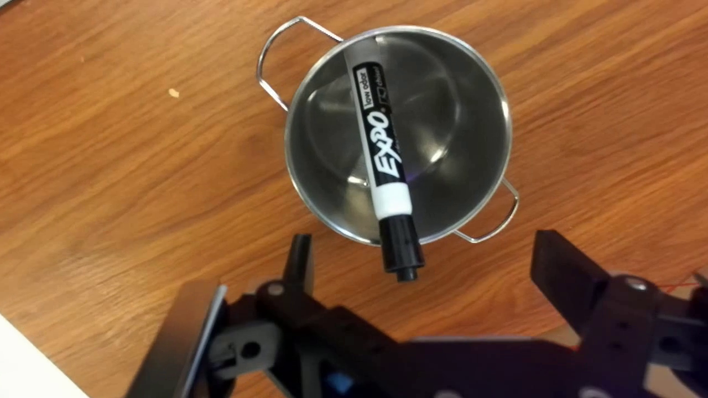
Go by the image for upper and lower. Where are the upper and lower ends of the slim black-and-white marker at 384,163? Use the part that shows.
360,40 and 407,281

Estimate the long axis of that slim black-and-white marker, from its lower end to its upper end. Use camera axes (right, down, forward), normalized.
x=-0.16, y=-0.94, z=0.31

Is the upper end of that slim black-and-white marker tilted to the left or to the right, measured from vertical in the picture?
Left

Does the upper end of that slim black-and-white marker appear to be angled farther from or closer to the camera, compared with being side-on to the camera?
Farther

